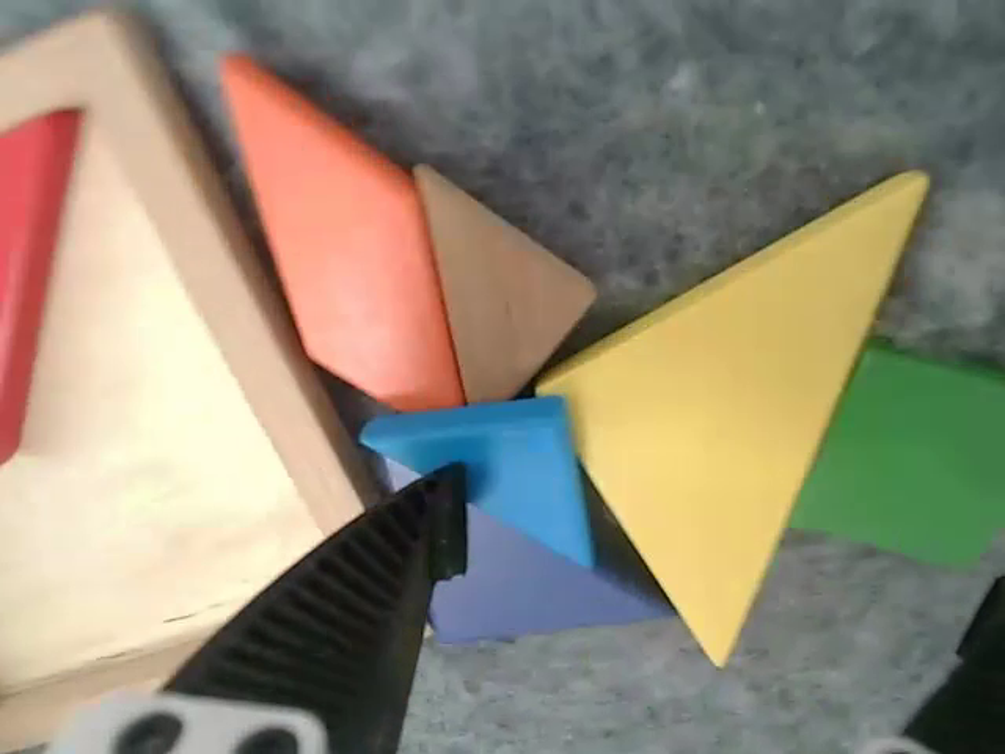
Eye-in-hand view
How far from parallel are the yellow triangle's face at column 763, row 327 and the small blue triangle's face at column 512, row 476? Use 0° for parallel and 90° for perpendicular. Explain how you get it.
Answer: Normal (right, down, forward): x=-0.16, y=0.34, z=-0.93
Other normal: x=-0.07, y=0.57, z=-0.82
Result: 15 deg
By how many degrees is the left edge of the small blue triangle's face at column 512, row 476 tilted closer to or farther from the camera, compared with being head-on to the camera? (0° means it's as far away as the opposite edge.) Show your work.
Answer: Normal (right, down, forward): x=-0.07, y=0.57, z=-0.82
Result: farther by 5 deg
